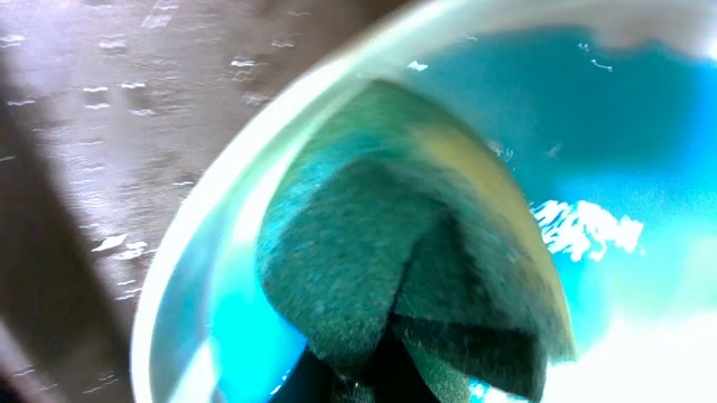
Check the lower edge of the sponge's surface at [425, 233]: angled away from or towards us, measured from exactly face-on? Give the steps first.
Normal (right, down, forward): (0.21, 0.12, -0.97)
Result: Away from us
